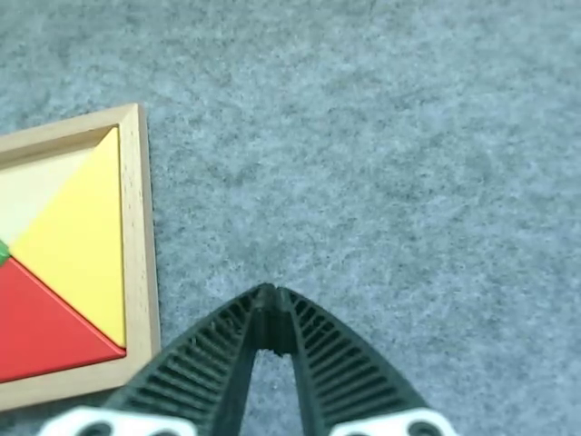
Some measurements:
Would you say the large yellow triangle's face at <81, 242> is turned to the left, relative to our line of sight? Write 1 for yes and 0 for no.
1

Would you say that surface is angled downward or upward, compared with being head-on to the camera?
Up

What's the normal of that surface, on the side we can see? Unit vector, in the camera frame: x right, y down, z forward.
[-0.16, -0.34, -0.93]

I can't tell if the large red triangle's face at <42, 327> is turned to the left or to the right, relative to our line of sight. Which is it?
Left

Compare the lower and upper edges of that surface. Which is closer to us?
Lower

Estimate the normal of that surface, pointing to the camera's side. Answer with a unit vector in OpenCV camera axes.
[-0.17, -0.33, -0.93]

